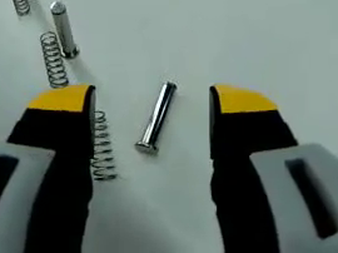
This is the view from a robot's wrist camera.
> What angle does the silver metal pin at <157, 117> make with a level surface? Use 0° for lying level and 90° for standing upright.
5 deg
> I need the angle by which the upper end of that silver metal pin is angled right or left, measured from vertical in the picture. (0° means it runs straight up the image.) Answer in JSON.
{"direction": "right", "degrees": 20}
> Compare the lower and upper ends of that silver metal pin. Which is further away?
Upper
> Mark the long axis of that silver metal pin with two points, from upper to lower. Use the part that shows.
<170, 81> and <144, 152>
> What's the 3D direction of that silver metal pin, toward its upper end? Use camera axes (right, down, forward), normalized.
x=0.27, y=-0.87, z=0.42
